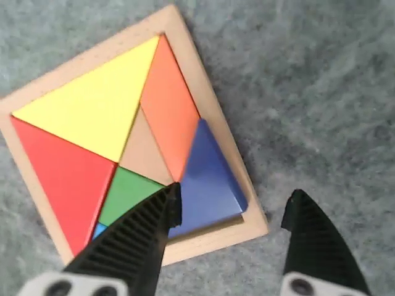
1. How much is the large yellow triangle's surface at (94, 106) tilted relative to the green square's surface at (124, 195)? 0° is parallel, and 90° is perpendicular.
1°
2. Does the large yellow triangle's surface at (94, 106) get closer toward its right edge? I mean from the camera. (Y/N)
Y
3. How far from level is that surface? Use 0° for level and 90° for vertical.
2°
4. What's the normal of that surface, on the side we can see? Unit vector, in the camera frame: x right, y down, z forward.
(-0.20, 0.17, -0.96)
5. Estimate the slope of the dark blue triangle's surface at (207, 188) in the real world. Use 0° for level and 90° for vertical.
2°
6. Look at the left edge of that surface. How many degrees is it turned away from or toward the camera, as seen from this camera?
away by 13°
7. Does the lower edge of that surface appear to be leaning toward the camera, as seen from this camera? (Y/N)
N
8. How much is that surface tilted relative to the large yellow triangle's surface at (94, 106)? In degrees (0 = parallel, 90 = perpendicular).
3°
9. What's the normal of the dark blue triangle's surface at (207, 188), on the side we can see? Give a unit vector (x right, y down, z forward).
(-0.24, 0.21, -0.95)
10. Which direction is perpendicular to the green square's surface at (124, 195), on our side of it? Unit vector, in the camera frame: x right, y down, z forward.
(-0.21, 0.19, -0.96)
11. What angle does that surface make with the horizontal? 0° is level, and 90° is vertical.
1°
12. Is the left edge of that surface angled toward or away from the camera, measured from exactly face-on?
away
